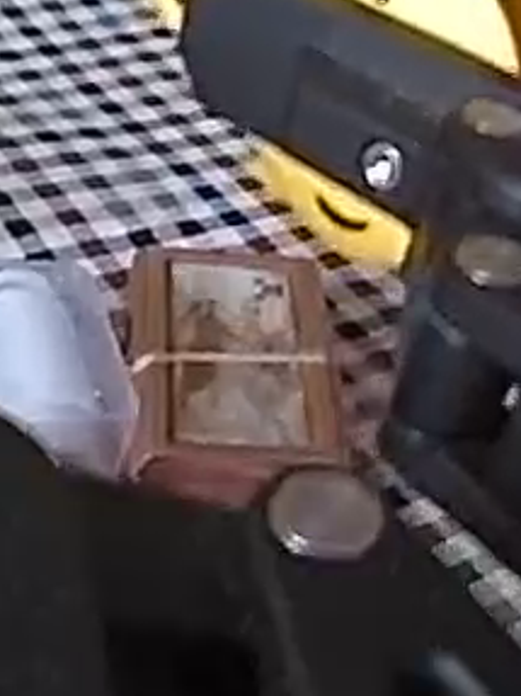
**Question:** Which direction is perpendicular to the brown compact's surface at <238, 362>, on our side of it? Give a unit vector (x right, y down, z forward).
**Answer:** [0.22, -0.78, -0.58]

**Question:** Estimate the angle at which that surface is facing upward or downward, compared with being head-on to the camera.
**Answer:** upward by 53 deg

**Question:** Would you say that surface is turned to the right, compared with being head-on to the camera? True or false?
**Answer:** true

